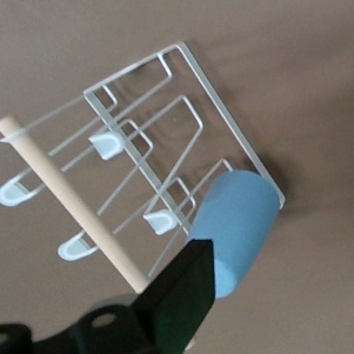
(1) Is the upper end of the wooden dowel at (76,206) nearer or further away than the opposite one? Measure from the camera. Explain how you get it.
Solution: Ends: upper (2,118); lower (144,288)
Axis, lower to upper (right, down, forward): x=-0.54, y=-0.79, z=-0.29
Result: Nearer
